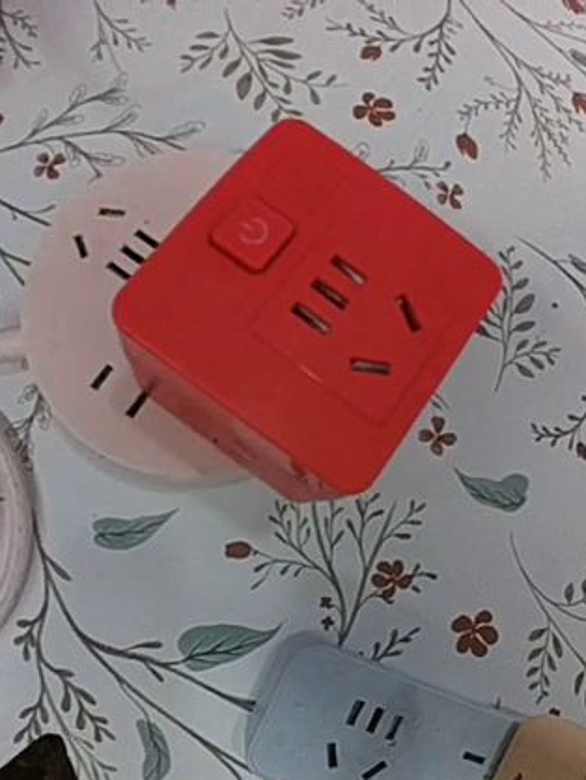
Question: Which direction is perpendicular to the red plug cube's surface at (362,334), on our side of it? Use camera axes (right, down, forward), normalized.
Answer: (0.18, -0.20, -0.96)

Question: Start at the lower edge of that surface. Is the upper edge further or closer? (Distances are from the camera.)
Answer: Further.

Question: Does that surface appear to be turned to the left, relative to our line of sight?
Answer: No.

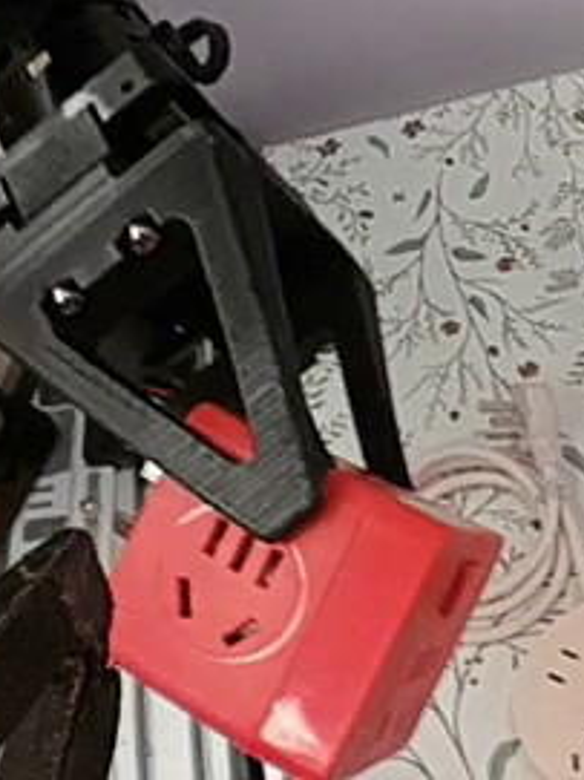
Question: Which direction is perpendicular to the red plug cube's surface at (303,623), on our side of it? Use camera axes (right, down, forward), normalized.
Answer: (-0.38, -0.21, -0.90)

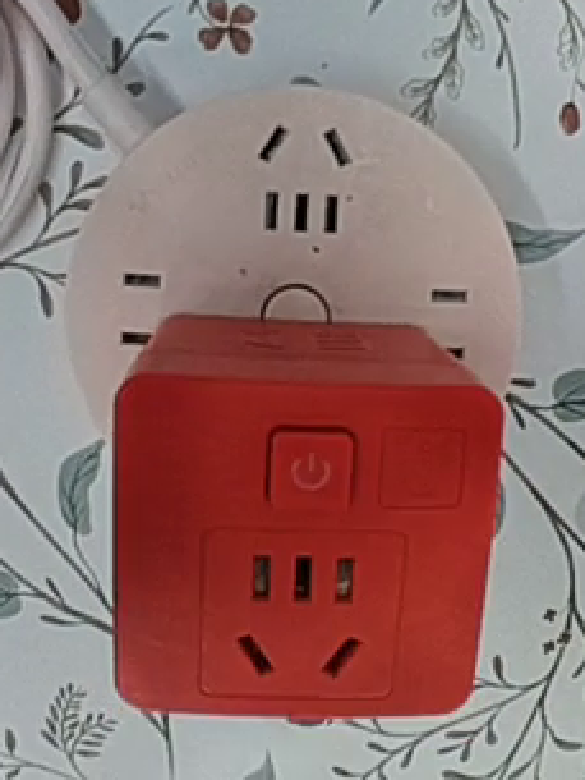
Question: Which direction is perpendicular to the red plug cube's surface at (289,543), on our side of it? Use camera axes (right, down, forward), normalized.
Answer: (0.07, 0.28, -0.96)

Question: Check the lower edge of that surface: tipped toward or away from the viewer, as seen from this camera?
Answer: Away.

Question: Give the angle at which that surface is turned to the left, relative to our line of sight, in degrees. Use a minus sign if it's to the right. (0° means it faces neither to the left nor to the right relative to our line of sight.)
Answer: -5

